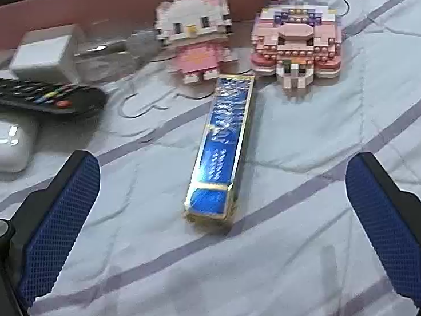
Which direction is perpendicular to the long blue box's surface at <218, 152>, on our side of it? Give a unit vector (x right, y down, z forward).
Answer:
[-0.18, -0.44, -0.88]
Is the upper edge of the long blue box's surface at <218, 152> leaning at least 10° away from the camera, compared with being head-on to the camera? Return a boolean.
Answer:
True
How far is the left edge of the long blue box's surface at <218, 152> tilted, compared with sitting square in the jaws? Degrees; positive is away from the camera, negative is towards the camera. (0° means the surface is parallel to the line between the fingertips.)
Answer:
9
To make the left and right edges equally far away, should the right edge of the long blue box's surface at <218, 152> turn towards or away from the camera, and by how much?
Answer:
Turn it away from the camera by 10°
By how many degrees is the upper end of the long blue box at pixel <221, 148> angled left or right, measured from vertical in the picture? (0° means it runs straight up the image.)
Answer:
Right by 11°
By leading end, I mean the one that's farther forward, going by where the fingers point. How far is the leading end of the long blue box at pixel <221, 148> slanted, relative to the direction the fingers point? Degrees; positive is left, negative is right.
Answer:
-12
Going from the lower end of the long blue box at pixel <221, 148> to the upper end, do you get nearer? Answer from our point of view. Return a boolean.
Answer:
False
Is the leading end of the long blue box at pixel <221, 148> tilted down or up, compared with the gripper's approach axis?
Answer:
Up
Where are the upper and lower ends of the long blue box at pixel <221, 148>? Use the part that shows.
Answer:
<236, 71> and <206, 224>
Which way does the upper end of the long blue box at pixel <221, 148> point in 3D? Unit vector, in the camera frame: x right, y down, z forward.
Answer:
[0.19, -0.90, 0.40]
